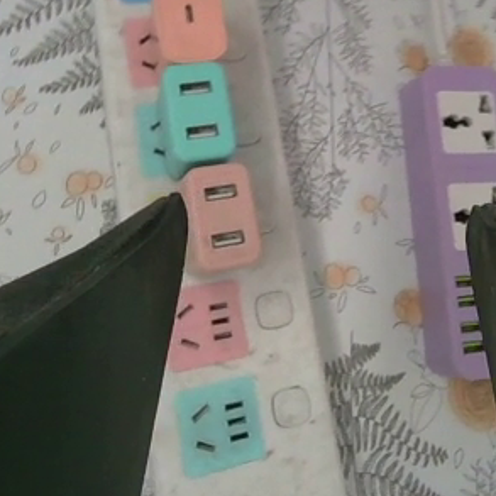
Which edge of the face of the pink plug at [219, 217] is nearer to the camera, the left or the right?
the left edge
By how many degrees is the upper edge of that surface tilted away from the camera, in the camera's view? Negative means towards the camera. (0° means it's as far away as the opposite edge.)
6
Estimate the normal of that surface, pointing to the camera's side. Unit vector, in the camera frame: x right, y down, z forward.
[0.18, -0.05, -0.98]
